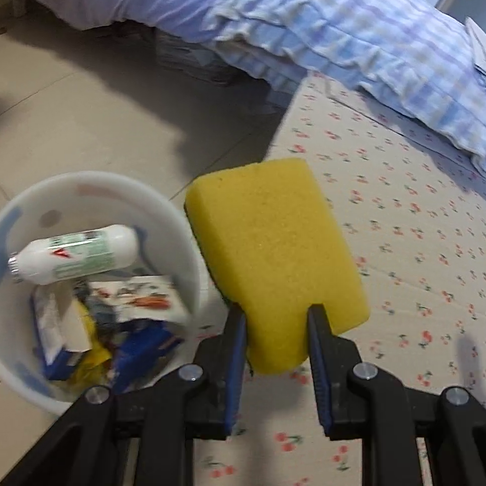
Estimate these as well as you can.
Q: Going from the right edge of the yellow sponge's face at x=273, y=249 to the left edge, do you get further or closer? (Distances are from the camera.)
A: Closer.
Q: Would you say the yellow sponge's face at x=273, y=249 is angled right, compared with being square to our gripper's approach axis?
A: Yes.
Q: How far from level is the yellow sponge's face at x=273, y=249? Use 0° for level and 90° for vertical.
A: 11°.
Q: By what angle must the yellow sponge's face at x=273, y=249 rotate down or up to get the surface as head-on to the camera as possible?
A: Turn it 19° down.
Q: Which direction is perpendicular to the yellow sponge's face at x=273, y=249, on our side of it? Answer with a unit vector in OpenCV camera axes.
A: [0.30, -0.31, -0.90]
